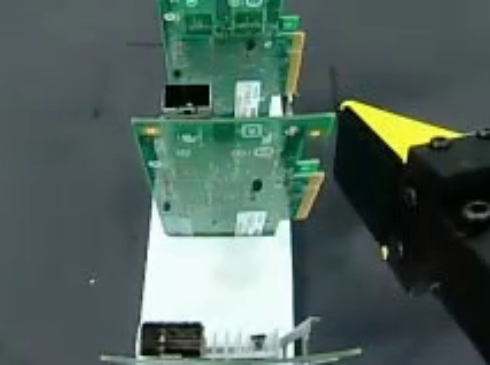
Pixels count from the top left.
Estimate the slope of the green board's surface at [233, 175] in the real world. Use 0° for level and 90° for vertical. 89°.
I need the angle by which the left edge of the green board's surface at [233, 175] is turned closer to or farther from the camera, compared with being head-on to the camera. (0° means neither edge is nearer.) 3° closer to the camera.
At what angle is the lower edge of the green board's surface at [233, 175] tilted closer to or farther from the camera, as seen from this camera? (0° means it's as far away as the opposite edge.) 65° farther from the camera.
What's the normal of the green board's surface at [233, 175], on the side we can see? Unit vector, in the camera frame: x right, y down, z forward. [0.04, 0.91, -0.41]
